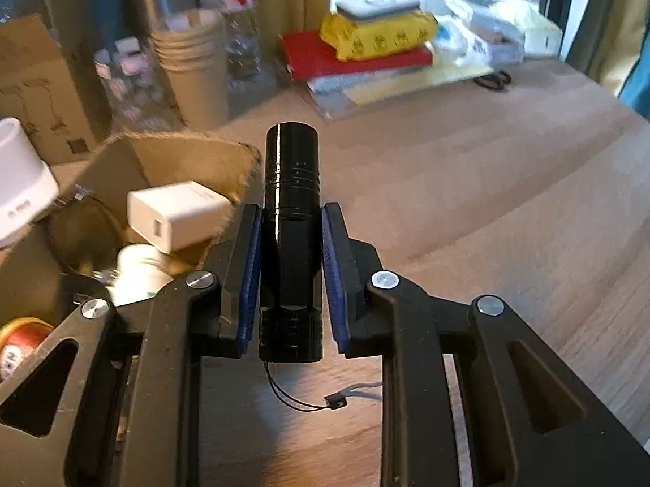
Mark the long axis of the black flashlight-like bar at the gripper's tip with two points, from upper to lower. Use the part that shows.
x=293, y=122 and x=290, y=362
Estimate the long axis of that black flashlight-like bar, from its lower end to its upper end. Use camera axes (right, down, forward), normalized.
x=-0.03, y=-0.96, z=0.27
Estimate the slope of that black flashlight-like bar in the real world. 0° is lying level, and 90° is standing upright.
19 degrees
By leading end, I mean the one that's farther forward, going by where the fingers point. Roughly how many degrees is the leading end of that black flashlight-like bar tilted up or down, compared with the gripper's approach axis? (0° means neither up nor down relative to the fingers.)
39 degrees up
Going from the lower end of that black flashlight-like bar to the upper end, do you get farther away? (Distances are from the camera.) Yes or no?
yes
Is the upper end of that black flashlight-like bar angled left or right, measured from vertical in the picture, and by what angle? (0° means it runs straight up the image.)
1 degree right
